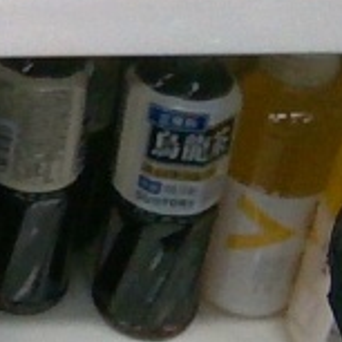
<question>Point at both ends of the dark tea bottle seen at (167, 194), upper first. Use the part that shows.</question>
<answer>(193, 55) and (139, 337)</answer>
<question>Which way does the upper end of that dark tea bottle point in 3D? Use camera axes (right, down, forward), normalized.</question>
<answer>[0.16, -0.81, -0.56]</answer>
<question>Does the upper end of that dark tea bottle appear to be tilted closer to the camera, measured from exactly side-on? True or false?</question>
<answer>True</answer>
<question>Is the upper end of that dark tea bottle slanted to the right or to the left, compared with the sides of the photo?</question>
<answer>Right</answer>
